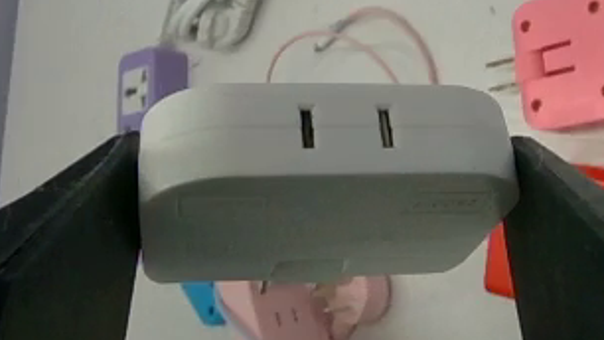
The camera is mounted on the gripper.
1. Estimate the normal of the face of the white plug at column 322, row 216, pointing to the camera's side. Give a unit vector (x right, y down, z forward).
(0.08, 0.89, -0.44)
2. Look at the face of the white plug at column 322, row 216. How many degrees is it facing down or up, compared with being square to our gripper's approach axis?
Down by 6 degrees
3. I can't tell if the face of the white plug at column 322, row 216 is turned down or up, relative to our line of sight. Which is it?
Down
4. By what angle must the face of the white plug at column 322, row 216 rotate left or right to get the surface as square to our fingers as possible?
Turn it left by 6 degrees
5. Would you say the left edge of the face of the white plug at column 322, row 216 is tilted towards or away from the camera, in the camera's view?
Towards
